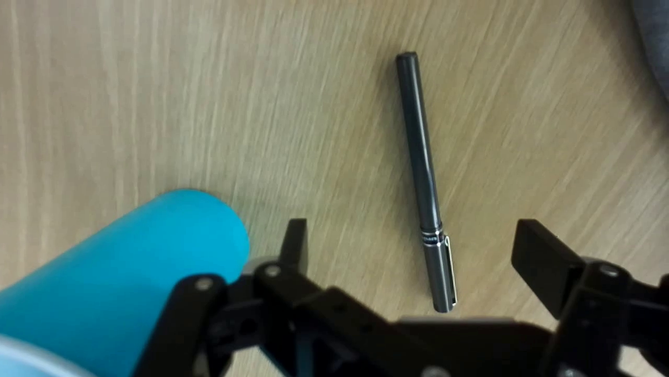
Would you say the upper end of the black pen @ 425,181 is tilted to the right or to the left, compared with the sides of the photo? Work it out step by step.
Ends: upper 404,52; lower 446,312
Result: Left.

